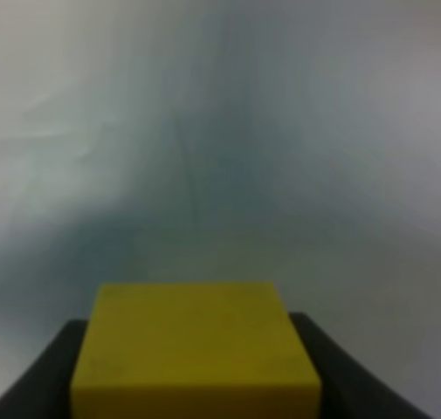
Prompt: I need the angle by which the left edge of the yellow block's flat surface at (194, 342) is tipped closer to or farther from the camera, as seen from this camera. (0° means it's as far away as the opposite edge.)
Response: Closer by 1 deg.

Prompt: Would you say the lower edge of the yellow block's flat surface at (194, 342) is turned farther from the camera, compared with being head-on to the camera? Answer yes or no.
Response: No.

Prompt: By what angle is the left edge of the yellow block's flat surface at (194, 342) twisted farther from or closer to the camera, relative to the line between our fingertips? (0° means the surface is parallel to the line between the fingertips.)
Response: Farther by 2 deg.

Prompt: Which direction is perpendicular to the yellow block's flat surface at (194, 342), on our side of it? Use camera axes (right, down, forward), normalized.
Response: [0.02, -0.95, -0.31]

